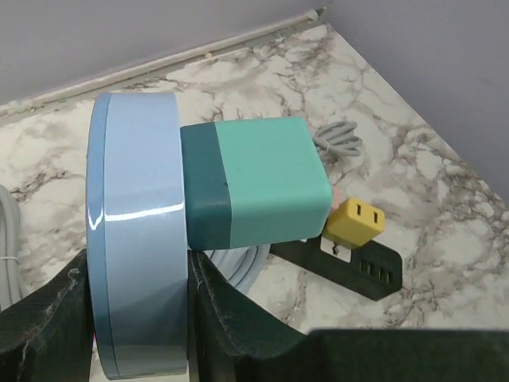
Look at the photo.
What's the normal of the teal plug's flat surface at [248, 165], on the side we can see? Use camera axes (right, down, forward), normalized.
[0.14, -0.63, -0.76]
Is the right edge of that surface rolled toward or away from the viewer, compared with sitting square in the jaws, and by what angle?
toward the viewer by 2 degrees
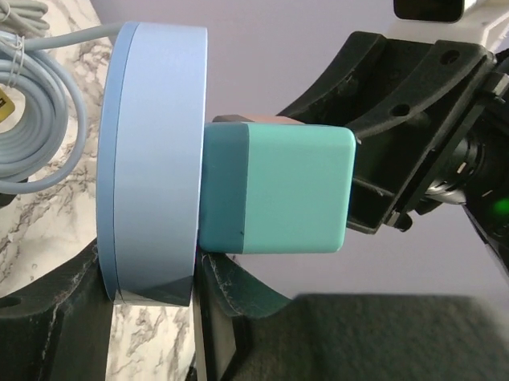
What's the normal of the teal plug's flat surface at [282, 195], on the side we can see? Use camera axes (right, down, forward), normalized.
[0.24, 0.19, -0.95]
